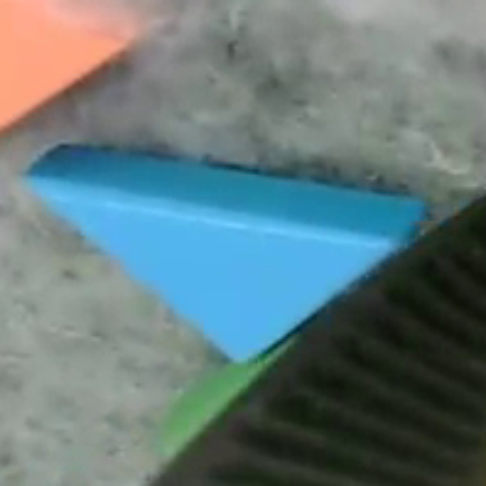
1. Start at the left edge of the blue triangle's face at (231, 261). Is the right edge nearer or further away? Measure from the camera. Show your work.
Normal (right, down, forward): (-0.41, 0.69, -0.60)
Result: nearer
